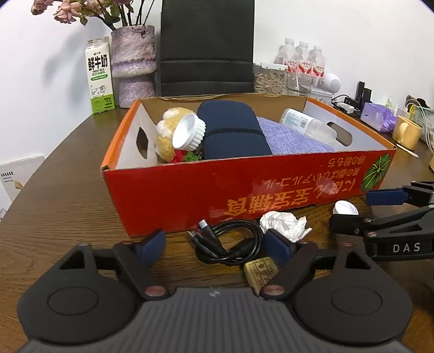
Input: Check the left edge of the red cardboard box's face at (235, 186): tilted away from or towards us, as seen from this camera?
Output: Towards.
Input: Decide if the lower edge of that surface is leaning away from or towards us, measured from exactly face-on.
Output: Away.
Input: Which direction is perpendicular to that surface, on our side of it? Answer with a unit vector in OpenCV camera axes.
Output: (0.23, 0.59, -0.78)
